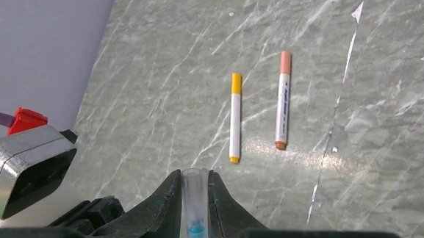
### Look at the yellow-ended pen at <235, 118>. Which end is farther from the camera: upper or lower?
upper

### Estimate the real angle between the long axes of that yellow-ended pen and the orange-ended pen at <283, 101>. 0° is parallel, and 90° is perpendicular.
4 degrees

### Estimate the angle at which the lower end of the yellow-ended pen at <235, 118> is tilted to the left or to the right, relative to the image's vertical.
left by 2 degrees

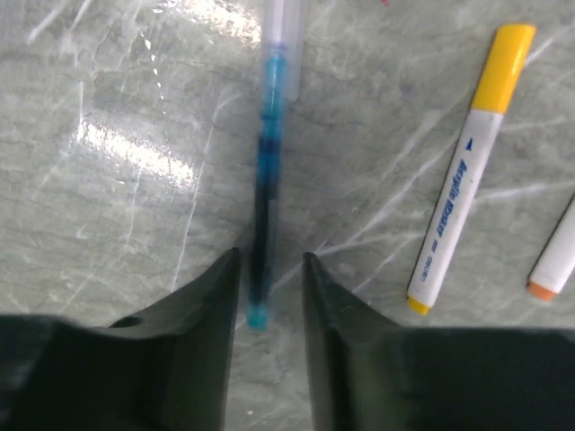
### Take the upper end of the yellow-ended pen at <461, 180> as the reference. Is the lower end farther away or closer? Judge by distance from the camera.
farther away

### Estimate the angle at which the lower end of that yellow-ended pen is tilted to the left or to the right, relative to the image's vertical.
left by 20 degrees

